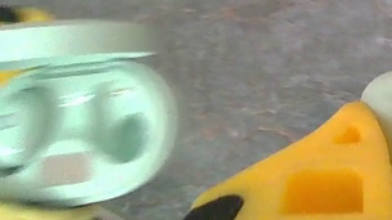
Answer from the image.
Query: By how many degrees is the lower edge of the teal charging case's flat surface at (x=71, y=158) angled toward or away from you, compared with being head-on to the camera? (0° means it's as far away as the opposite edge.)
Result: Away from me by 3°
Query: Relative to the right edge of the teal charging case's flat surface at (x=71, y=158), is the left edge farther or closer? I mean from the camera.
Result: Farther
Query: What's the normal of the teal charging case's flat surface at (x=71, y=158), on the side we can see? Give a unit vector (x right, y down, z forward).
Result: (-0.33, 0.00, -0.94)
